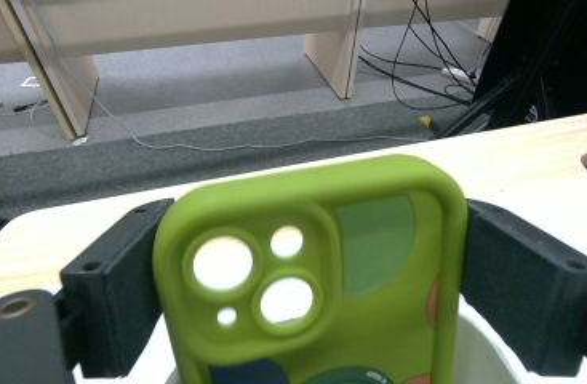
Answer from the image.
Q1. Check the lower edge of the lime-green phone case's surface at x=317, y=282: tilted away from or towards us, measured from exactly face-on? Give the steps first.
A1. Normal (right, down, forward): x=0.16, y=0.27, z=-0.95
Result: away

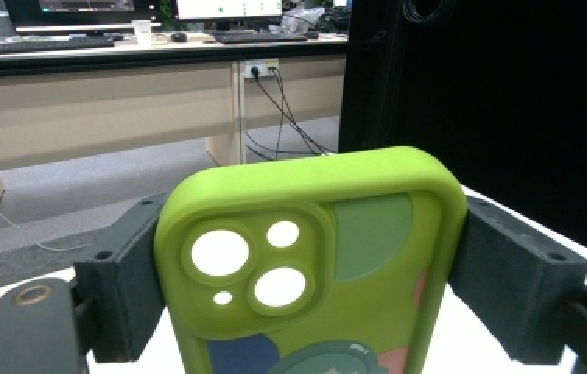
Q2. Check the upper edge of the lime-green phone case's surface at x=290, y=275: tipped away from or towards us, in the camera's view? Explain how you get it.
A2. Normal (right, down, forward): x=0.19, y=0.37, z=-0.91
Result: towards

